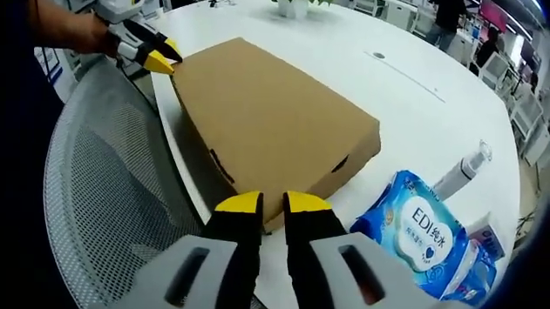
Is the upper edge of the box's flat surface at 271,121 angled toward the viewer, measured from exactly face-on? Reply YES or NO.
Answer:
NO
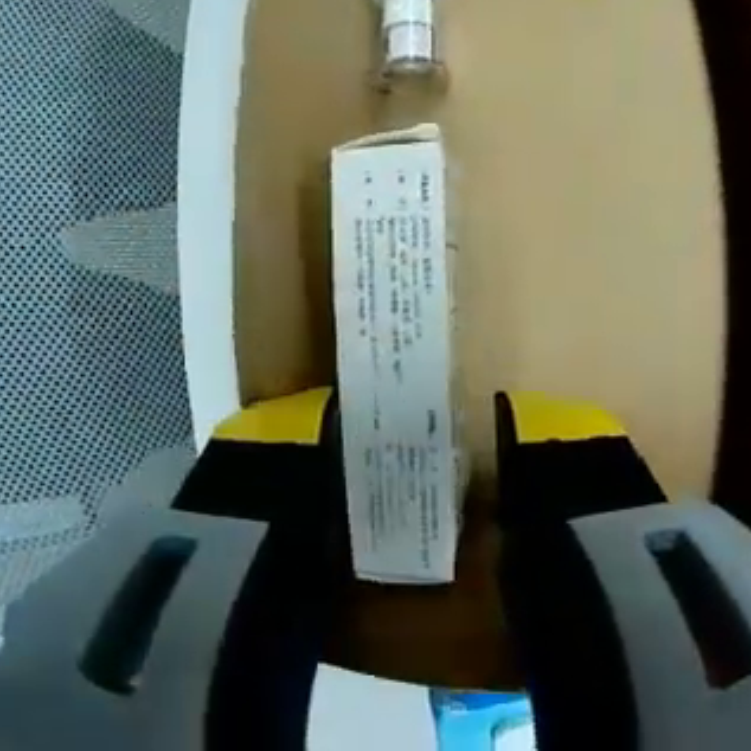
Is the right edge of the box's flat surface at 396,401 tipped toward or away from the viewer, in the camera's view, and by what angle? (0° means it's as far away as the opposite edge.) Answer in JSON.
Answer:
{"direction": "toward", "degrees": 15}
